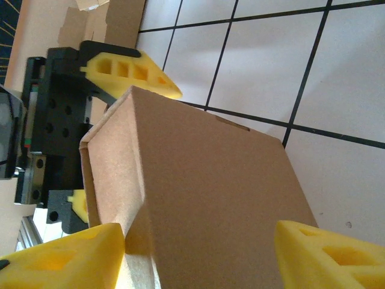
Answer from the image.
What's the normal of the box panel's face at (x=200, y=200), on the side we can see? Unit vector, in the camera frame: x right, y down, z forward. x=0.68, y=-0.44, z=-0.58
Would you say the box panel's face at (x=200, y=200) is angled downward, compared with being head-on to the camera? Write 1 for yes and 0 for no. 0
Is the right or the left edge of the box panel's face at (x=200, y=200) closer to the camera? left
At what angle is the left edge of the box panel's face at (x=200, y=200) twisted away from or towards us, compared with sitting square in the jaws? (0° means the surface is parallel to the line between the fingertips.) 44 deg towards
